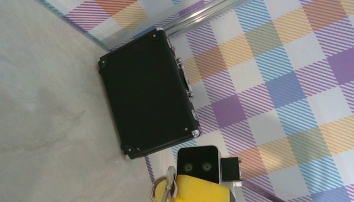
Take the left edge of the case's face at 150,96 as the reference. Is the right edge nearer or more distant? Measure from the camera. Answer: nearer
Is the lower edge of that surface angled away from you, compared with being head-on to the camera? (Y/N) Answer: N
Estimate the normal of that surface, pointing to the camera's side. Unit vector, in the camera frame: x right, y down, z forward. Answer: x=-0.32, y=-0.15, z=-0.94
